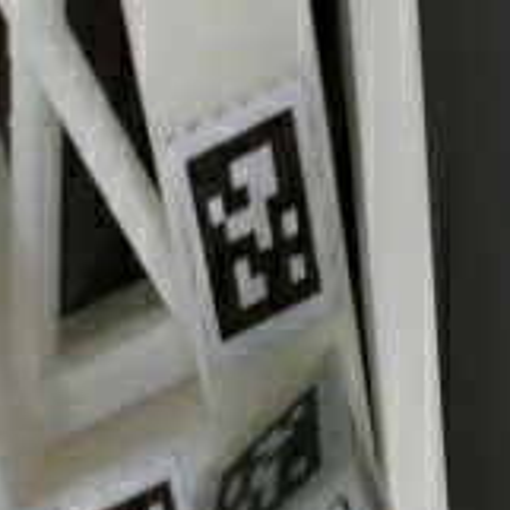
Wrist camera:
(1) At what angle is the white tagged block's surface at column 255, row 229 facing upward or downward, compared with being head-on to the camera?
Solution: downward by 10 degrees
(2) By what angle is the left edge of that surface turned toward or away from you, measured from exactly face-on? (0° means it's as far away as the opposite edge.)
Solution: away from me by 4 degrees
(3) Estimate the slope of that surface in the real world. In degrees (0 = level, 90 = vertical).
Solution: 2 degrees
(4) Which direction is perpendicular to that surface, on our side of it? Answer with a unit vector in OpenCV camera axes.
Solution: [-0.07, 0.20, -0.98]
